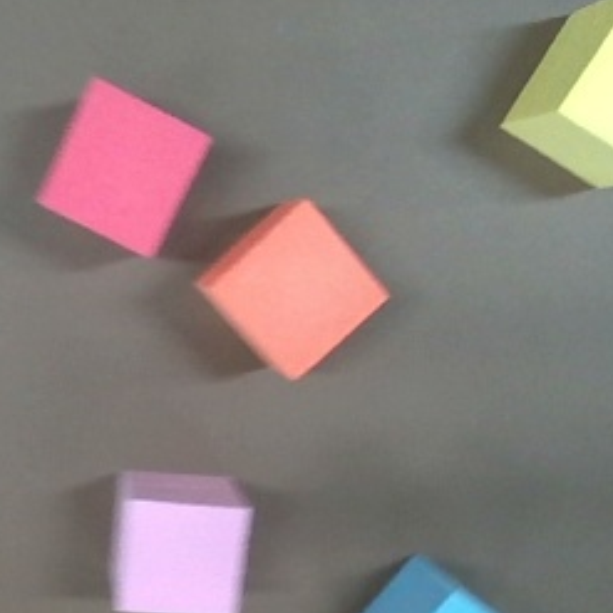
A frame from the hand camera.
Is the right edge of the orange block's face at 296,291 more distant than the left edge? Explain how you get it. Normal (right, down, forward): (0.23, 0.07, -0.97)
Result: yes
